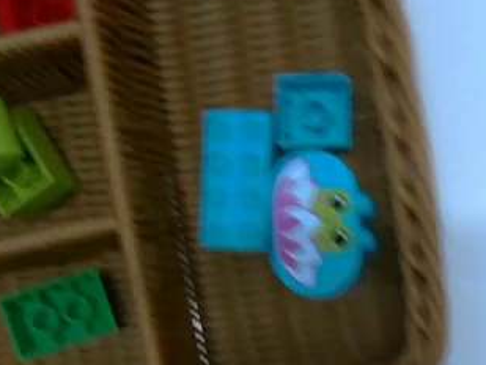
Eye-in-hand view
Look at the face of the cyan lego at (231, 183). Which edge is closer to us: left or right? Right.
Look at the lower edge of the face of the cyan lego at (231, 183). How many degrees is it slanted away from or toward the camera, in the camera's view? 8 deg toward.
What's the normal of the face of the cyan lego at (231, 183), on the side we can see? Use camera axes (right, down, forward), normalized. [-0.37, -0.13, -0.92]
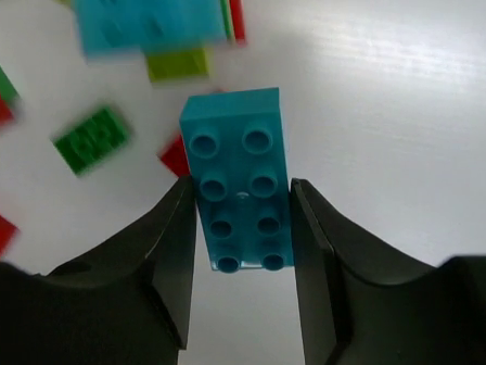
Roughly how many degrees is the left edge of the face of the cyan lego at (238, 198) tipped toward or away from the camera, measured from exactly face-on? 6 deg away.
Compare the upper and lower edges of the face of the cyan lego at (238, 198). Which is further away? Lower.
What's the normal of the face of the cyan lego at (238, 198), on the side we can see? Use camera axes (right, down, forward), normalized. [-0.08, 0.51, -0.86]
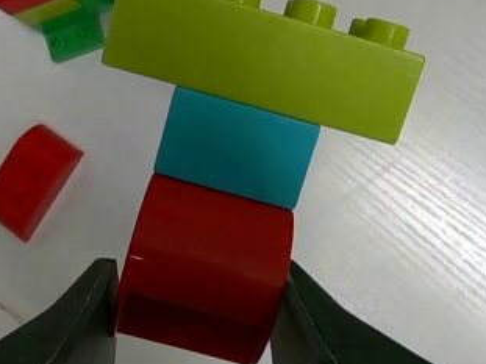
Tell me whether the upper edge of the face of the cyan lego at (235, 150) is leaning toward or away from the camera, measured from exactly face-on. Toward.
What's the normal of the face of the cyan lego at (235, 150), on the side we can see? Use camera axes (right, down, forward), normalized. [-0.01, 0.26, -0.96]
